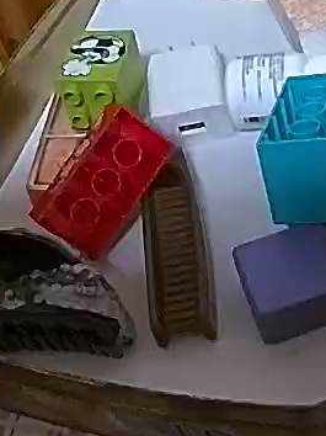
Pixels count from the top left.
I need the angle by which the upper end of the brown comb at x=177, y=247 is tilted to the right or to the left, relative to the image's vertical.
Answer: 4° left
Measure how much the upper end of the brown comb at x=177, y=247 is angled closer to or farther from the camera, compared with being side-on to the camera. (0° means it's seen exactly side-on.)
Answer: 39° farther
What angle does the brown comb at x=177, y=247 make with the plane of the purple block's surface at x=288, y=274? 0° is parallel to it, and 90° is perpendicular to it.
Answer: 3°
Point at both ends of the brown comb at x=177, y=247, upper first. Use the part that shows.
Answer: x=170, y=147 and x=185, y=346
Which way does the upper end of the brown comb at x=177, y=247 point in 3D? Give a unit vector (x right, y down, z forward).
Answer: x=-0.03, y=-0.76, z=0.65
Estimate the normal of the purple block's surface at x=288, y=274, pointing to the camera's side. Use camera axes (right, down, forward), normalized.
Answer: x=-0.25, y=-0.67, z=-0.70
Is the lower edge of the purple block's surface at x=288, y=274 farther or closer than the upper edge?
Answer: closer
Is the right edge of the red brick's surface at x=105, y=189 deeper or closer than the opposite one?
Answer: deeper
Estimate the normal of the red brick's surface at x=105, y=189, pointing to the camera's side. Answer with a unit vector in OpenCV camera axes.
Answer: x=0.27, y=0.12, z=-0.96
